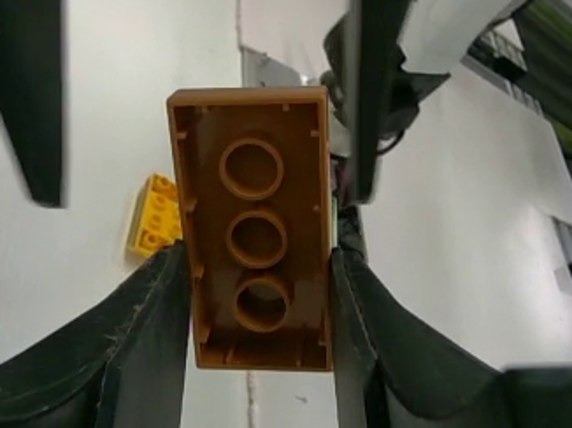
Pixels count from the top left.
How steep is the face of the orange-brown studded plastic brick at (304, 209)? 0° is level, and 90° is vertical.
72°.
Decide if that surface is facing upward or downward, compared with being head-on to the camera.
Down.
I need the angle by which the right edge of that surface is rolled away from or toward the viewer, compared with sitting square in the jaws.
7° toward.
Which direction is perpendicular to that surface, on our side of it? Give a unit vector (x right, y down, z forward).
(-0.12, 0.41, -0.90)
